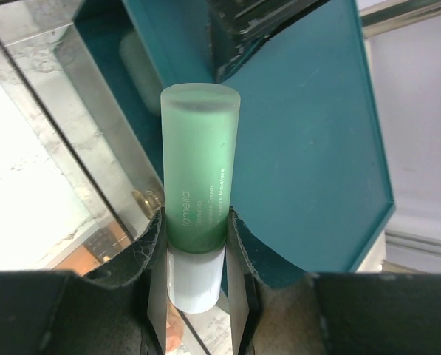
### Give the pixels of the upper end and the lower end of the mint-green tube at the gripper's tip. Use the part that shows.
column 202, row 83 and column 193, row 253

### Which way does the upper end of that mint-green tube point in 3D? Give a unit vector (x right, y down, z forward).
x=0.09, y=-0.88, z=-0.47

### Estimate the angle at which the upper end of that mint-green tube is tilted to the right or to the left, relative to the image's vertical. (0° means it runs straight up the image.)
right by 3°

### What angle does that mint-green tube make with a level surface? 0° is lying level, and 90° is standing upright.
21°

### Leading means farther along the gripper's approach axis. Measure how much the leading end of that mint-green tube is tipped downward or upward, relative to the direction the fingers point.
up by 69°

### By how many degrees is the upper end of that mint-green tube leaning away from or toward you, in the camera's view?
toward by 29°

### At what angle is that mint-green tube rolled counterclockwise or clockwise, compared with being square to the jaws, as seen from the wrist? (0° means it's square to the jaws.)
CW by 4°

